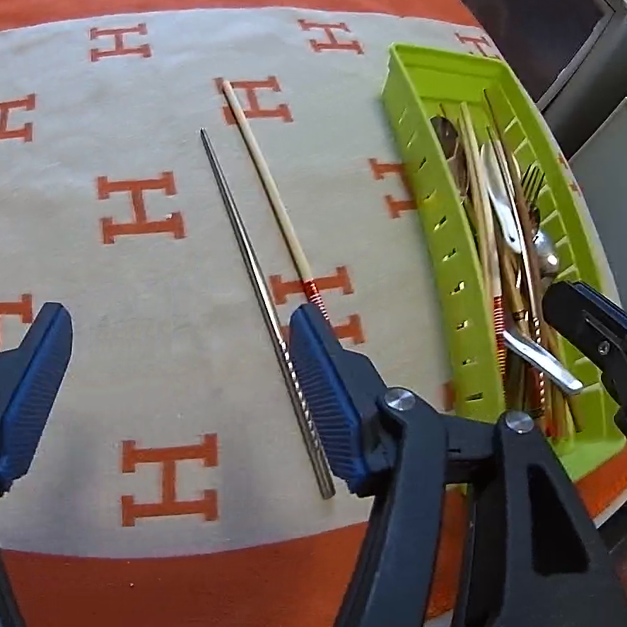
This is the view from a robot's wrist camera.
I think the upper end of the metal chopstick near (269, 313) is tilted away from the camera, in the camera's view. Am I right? Yes
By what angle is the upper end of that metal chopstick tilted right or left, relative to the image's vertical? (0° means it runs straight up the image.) 19° left
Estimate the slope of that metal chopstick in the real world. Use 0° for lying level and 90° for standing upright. 1°
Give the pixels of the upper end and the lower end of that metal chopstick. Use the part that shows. (201, 129) and (328, 498)
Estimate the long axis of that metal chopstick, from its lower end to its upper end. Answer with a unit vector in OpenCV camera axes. x=-0.36, y=-0.92, z=0.14
